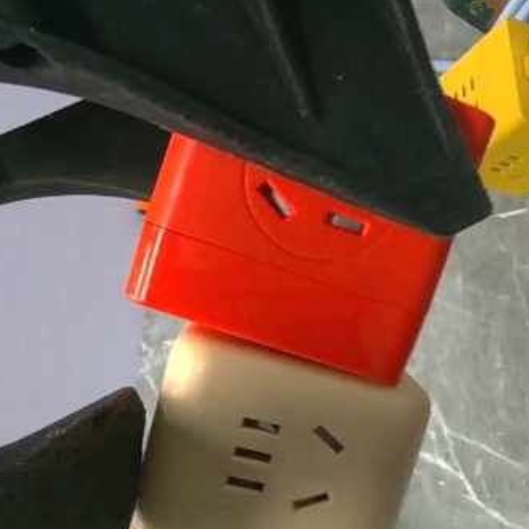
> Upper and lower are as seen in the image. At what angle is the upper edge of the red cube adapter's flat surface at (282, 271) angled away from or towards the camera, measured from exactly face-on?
4 deg towards the camera.
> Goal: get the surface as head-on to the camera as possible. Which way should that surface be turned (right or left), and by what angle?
Turn it 1 deg left.
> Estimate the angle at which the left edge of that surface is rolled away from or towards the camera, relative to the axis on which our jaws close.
9 deg towards the camera.
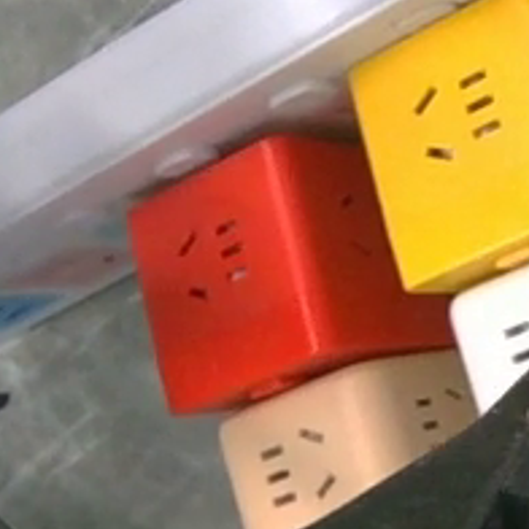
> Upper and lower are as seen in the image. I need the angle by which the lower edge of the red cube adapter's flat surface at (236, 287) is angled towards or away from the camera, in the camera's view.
1 deg away from the camera.
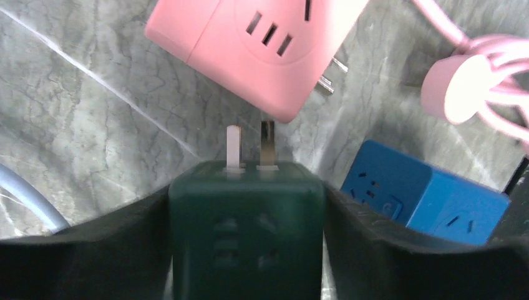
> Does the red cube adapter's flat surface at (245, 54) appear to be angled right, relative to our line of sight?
Yes.
